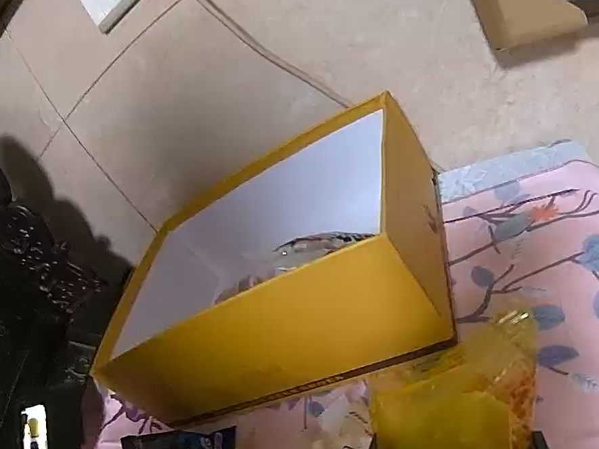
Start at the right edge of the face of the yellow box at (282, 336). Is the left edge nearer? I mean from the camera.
no
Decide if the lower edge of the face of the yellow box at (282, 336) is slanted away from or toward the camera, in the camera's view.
away from the camera
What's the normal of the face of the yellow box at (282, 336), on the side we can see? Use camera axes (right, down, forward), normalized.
[-0.15, 0.61, -0.78]
